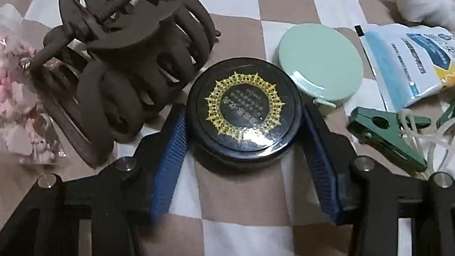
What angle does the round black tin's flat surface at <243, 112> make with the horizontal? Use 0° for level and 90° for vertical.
8°
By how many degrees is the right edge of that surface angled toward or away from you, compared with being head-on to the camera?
Away by 3°
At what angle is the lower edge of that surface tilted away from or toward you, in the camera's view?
Toward by 22°
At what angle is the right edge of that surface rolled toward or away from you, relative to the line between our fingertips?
Away by 1°
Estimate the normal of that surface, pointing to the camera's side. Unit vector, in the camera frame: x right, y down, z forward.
(-0.01, -0.33, -0.94)
